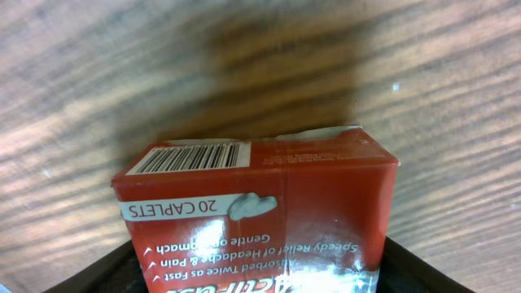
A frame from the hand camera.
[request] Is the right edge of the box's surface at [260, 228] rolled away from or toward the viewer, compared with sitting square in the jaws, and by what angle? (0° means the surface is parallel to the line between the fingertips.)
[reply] Away from the viewer by 2°.
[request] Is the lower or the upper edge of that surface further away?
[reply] The lower edge.
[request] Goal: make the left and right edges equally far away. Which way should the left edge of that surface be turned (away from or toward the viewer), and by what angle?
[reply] Turn it away from the viewer by 3°.
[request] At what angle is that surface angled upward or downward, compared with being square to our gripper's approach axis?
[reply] Upward by 6°.
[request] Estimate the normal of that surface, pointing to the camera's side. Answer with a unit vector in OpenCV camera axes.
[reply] (0.04, 0.32, -0.95)
